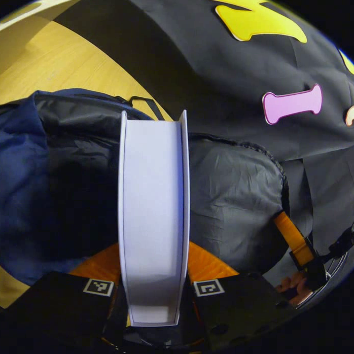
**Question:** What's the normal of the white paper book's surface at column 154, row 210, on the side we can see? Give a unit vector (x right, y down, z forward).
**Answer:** [0.18, -0.12, -0.98]

